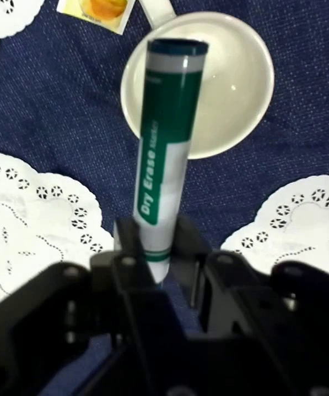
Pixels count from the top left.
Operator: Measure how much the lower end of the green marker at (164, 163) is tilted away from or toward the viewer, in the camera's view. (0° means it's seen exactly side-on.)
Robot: 31 degrees away from the viewer
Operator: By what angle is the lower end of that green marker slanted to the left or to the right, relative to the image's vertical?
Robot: 7 degrees to the left
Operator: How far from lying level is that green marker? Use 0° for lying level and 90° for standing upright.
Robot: 3 degrees
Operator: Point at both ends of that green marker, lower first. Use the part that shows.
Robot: (149, 281) and (179, 38)
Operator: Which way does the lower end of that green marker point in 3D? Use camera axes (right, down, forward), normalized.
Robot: [-0.11, 0.84, 0.54]
